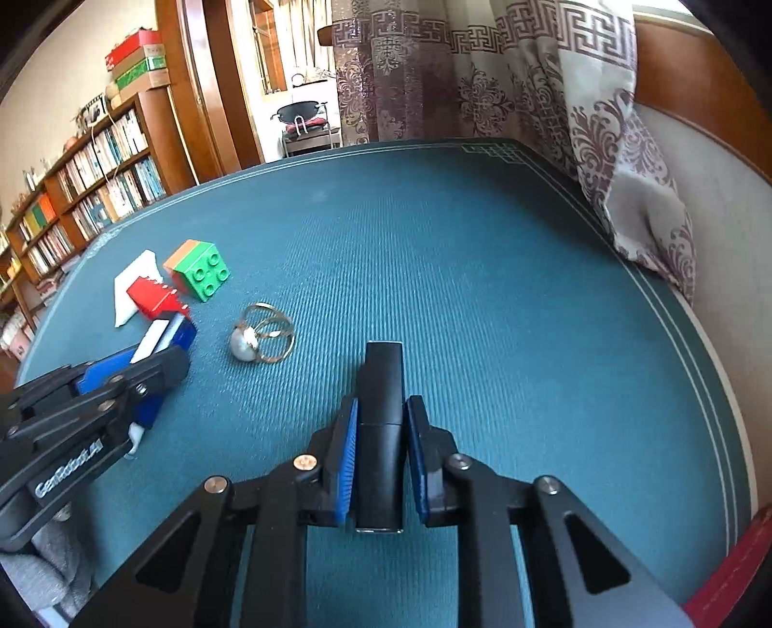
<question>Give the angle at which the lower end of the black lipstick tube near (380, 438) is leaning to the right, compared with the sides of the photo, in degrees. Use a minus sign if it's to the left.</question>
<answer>-2</answer>
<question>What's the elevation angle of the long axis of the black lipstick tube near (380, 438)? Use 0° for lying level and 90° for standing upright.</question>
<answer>4 deg</answer>
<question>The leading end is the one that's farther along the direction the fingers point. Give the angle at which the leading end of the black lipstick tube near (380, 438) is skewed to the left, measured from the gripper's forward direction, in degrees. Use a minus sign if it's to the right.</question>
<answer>-2</answer>
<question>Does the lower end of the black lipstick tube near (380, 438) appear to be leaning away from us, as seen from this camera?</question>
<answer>No</answer>
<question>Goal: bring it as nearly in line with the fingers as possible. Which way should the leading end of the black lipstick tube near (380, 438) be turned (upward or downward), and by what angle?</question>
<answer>Turn it down by 34 deg</answer>
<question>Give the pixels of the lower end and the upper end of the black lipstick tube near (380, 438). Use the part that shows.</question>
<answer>(376, 533) and (383, 341)</answer>
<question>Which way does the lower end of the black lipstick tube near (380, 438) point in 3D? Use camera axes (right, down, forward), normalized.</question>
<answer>x=-0.02, y=0.72, z=-0.70</answer>
